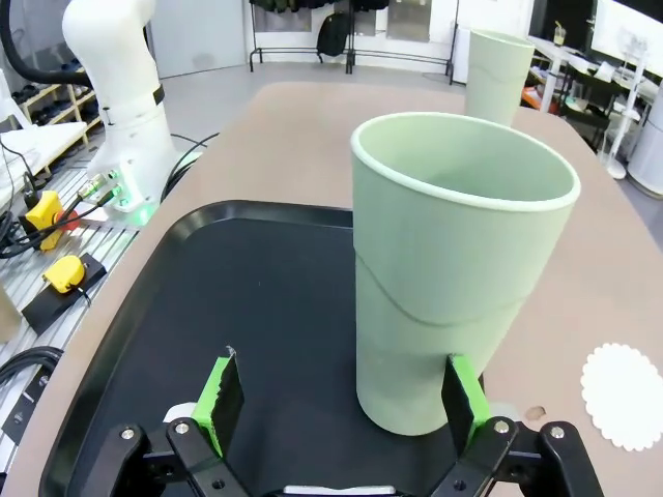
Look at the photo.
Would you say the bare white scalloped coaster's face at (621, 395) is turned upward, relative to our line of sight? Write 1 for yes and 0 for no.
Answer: 1
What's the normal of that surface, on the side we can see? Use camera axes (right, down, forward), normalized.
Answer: [0.01, -0.73, -0.68]
